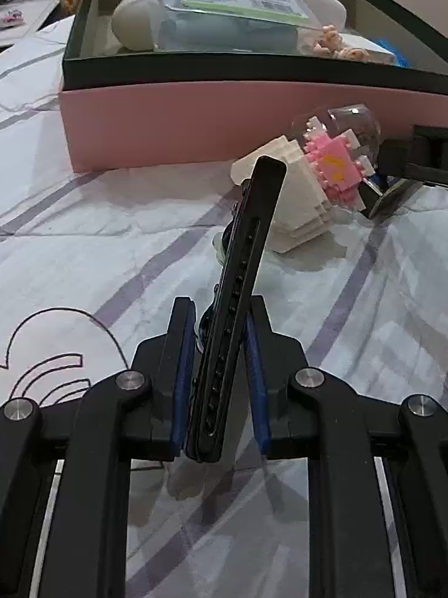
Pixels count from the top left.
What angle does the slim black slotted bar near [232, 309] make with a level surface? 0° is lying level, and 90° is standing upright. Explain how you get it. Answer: Ends: upper [264, 156]; lower [195, 460]
Axis, lower to upper (right, down, forward): [0.22, -0.95, 0.23]
Up: [0.14, -0.45, -0.88]
Result: 15°
